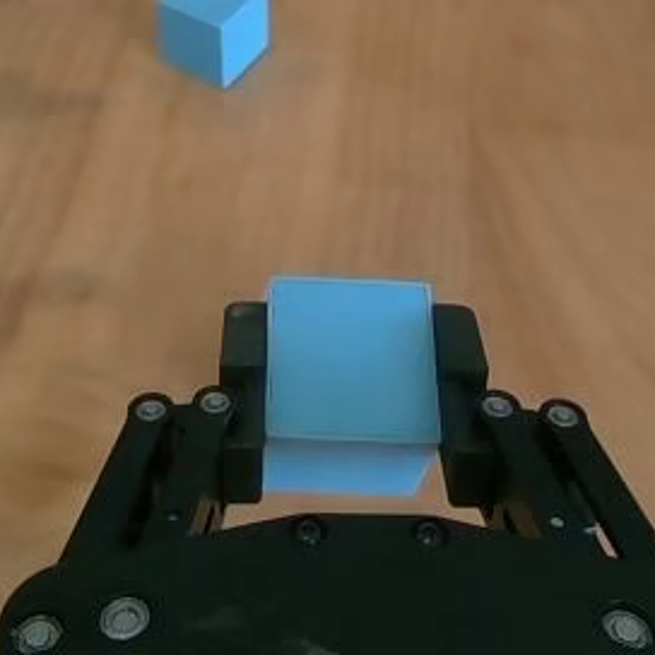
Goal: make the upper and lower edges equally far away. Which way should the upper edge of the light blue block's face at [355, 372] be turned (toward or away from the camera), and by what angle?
Turn it toward the camera by 23°

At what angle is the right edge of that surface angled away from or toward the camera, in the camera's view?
Away by 8°

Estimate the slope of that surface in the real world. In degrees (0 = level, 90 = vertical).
8°

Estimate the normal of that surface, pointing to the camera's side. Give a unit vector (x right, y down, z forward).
x=0.10, y=-0.43, z=-0.90

